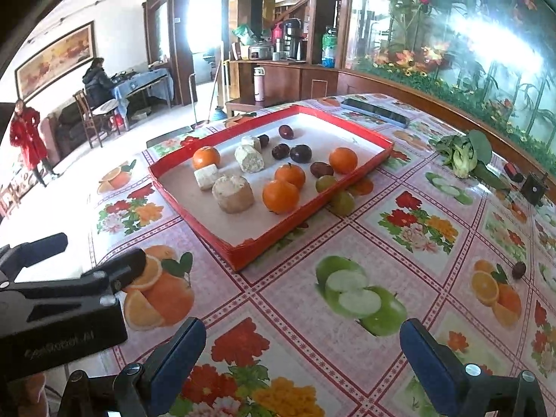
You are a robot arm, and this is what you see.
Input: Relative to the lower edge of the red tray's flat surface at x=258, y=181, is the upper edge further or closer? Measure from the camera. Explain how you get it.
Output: Normal (right, down, forward): x=0.00, y=-0.74, z=-0.68
Result: further
